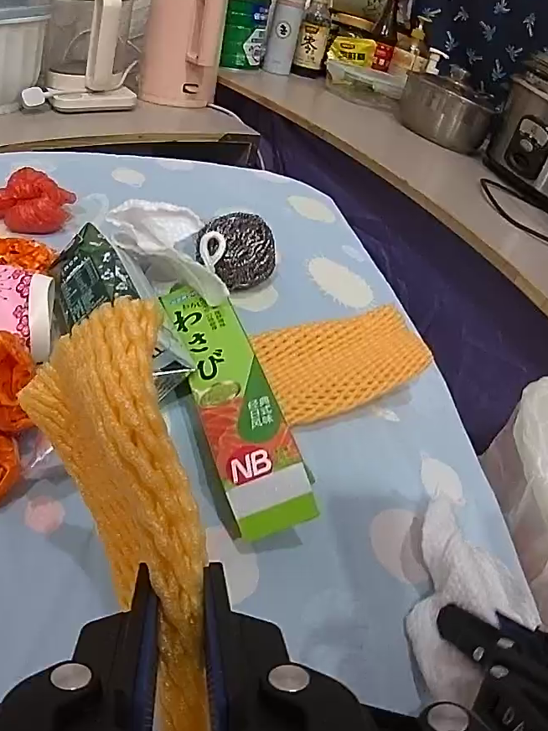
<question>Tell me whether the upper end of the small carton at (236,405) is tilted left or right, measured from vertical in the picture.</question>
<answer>Left</answer>
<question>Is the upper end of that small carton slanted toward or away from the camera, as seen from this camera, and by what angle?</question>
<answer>Away by 38 degrees</answer>
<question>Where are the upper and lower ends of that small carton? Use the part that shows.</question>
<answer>(190,281) and (280,531)</answer>
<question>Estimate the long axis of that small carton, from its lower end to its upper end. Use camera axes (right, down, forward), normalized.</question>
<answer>(-0.32, -0.72, 0.62)</answer>
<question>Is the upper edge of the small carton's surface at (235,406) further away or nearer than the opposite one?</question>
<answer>Further away</answer>
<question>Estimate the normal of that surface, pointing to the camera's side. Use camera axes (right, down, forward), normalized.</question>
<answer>(-0.14, -0.62, -0.77)</answer>
